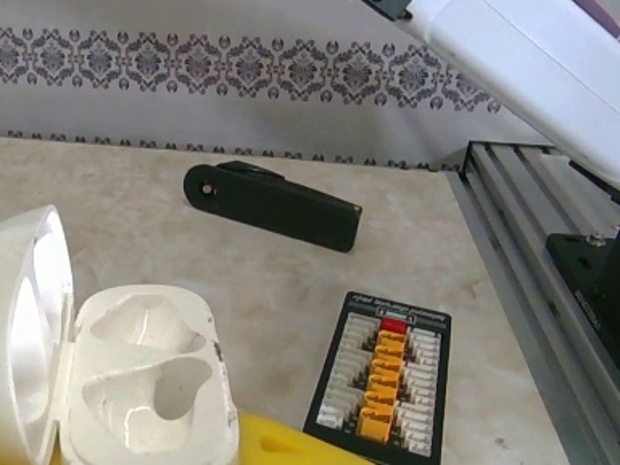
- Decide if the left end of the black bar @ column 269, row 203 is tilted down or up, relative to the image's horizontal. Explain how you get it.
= Ends: left column 184, row 176; right column 357, row 232
Result: up
